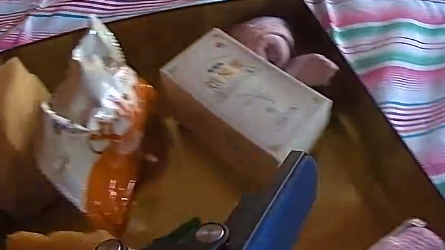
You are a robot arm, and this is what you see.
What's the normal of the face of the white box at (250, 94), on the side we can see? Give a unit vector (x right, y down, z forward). x=-0.09, y=-0.57, z=-0.81
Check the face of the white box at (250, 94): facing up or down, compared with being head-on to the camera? Up
